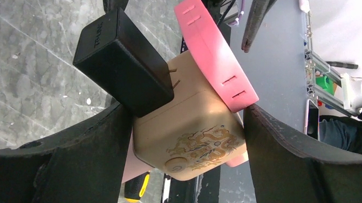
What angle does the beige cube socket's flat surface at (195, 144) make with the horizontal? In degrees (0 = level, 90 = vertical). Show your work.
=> Normal (right, down, forward): [0.11, 0.59, -0.80]
Up: [0.60, -0.12, -0.79]
Result: 51°
